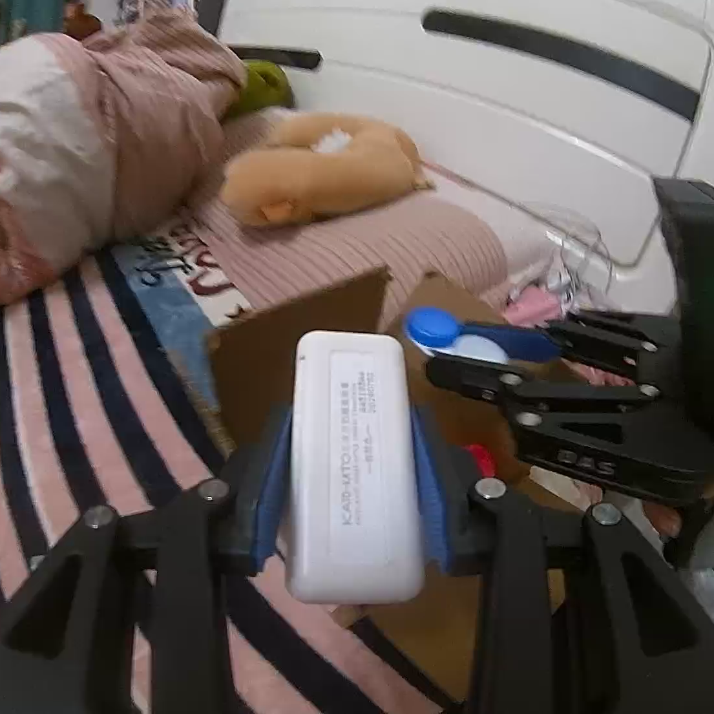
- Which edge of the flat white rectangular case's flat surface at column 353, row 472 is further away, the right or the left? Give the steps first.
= Normal (right, down, forward): x=0.14, y=-0.55, z=-0.82
Result: the right edge
